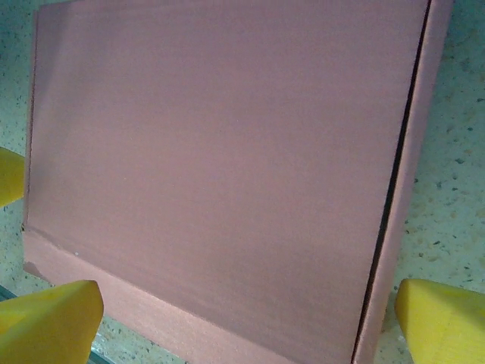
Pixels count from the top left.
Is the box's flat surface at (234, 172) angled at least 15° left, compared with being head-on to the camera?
yes
